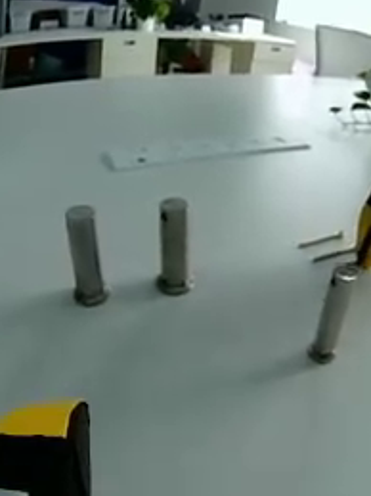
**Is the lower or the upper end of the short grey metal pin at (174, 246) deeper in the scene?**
Lower.

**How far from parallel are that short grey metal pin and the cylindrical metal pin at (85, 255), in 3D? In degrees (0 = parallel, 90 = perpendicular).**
1 degree.

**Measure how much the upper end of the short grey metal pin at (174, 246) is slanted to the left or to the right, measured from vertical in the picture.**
Left by 1 degree.

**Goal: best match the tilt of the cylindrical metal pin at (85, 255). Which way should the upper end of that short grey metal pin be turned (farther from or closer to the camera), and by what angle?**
0 degrees.

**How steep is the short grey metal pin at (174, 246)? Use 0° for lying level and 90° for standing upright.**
89 degrees.

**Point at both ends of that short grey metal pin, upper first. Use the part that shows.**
(173, 198) and (175, 294)

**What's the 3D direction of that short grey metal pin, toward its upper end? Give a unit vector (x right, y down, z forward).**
(0.00, -0.84, -0.55)

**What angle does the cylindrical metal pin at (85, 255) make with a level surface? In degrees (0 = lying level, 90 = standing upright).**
89 degrees.

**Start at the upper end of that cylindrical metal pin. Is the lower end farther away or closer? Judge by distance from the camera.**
Farther away.

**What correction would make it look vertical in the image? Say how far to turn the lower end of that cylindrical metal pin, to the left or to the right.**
Turn it left by 8 degrees.

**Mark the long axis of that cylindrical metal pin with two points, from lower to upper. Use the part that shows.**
(93, 305) and (78, 205)

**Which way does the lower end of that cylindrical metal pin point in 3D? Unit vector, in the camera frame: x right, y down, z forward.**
(-0.01, 0.84, 0.54)

